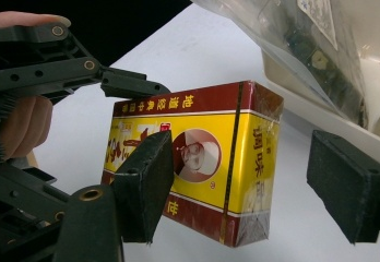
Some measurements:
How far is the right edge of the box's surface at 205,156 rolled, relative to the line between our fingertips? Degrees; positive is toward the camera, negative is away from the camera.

42

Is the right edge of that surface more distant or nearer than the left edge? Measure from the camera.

Nearer.

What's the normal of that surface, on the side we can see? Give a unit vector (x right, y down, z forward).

x=-0.75, y=-0.16, z=-0.64

